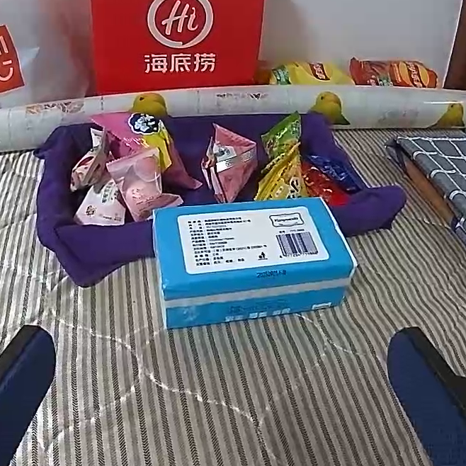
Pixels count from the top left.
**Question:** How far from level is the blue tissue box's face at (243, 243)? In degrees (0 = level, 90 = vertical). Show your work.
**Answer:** Normal (right, down, forward): x=0.08, y=-0.70, z=-0.71
Up: x=0.08, y=-0.74, z=-0.67
Result: 3 degrees

